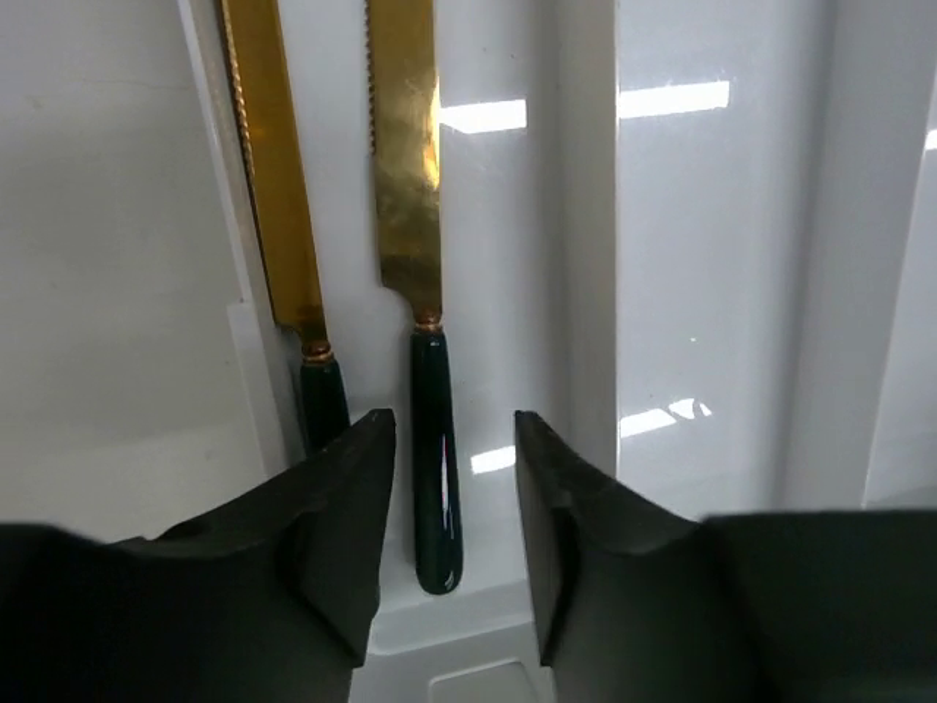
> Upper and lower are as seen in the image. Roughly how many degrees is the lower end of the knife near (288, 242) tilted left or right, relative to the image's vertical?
12 degrees right
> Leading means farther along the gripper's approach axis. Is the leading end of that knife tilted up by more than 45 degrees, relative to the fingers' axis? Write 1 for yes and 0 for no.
1
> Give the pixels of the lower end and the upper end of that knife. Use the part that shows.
(332, 446) and (235, 0)
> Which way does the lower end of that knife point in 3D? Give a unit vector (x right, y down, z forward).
(0.11, 0.93, 0.34)
